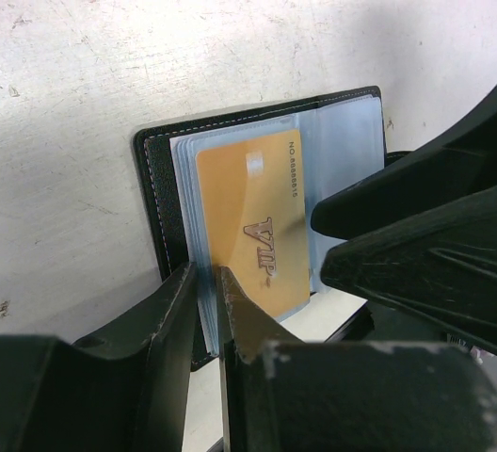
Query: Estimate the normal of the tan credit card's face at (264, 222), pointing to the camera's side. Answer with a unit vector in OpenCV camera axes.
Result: [0.61, 0.16, -0.78]
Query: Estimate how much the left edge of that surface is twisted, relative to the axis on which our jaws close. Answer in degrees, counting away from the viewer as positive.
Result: -34
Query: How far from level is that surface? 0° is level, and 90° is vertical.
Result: 4°.
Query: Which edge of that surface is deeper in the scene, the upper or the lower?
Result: Lower.
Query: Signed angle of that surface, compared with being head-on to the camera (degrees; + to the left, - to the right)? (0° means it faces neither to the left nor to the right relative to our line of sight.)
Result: -40
